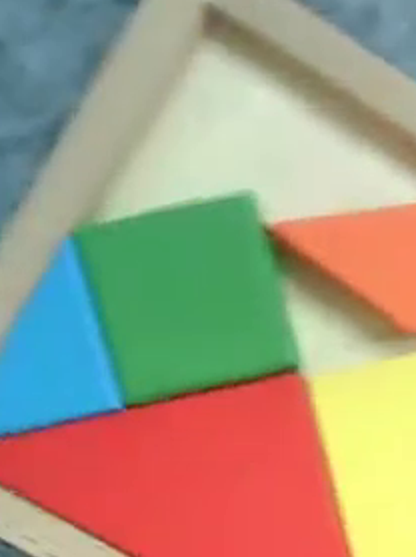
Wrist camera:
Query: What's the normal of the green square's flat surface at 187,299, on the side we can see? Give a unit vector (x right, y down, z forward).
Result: [-0.18, -0.16, -0.97]
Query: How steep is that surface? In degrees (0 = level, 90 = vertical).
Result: 1 deg
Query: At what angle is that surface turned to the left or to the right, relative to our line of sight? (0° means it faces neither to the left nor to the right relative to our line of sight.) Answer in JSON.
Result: {"direction": "left", "degrees": 12}
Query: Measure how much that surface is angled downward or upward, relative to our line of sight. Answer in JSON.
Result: {"direction": "up", "degrees": 8}
